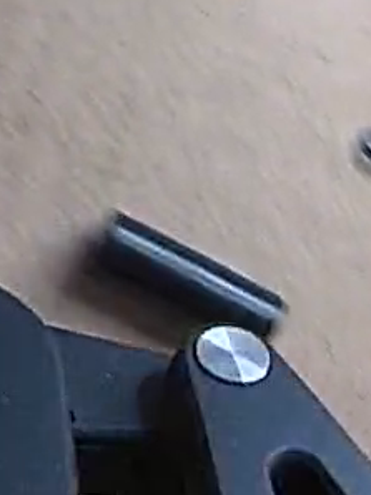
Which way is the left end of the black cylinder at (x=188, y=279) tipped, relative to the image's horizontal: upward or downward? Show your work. Ends: left (x=93, y=237); right (x=282, y=320)
Result: upward
